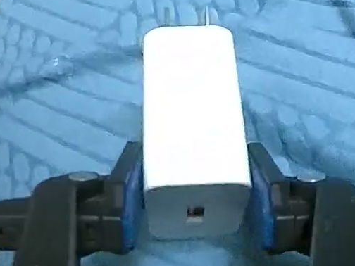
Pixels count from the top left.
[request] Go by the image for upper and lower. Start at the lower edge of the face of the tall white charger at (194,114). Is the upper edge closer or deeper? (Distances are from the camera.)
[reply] Deeper
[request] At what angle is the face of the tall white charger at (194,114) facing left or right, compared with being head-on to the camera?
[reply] Left by 2°
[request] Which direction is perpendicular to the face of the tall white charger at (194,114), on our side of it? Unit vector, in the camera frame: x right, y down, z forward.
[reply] x=-0.06, y=-0.48, z=-0.88
